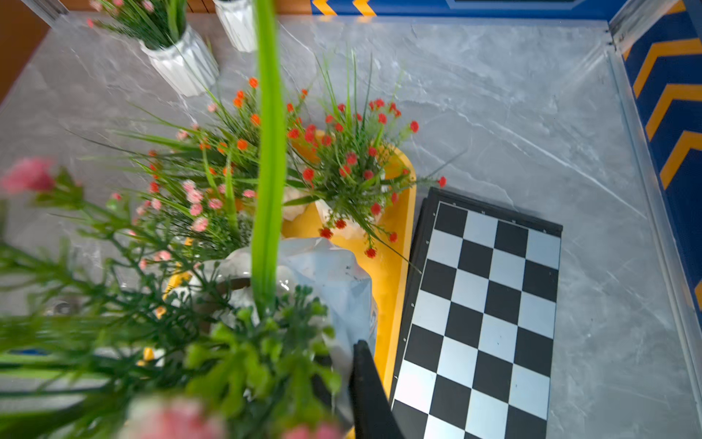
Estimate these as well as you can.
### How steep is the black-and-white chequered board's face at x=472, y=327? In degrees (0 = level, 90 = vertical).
1°

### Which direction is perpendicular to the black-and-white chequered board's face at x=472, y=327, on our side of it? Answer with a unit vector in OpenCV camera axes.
x=-0.04, y=-0.31, z=-0.95

